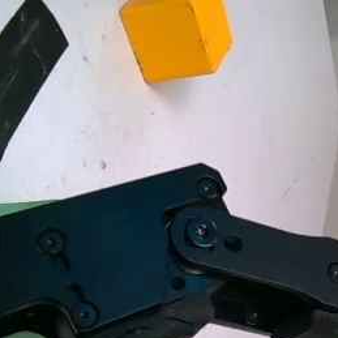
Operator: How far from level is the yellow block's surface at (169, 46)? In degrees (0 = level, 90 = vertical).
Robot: 90°.
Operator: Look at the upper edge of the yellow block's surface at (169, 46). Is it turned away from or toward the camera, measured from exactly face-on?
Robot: Toward the camera.
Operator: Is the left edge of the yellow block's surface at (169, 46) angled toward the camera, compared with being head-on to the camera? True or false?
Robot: False.
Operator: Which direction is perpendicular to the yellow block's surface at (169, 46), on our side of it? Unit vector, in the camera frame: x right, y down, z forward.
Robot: (-0.30, 0.63, -0.72)
